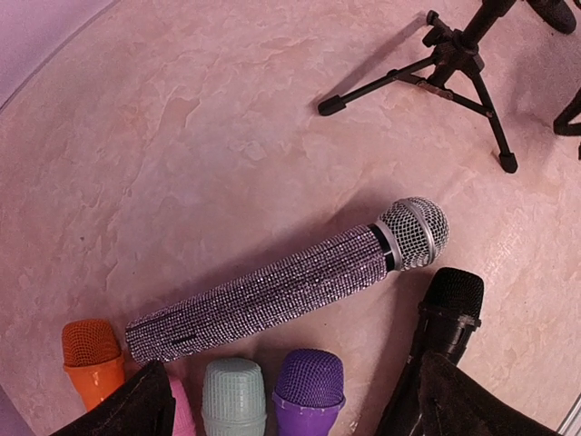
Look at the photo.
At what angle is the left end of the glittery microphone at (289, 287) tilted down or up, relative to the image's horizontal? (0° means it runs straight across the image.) 24° down
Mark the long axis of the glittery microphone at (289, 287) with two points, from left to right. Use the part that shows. (130, 351) and (443, 213)
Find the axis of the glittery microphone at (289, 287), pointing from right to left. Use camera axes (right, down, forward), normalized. (-0.91, 0.40, -0.06)
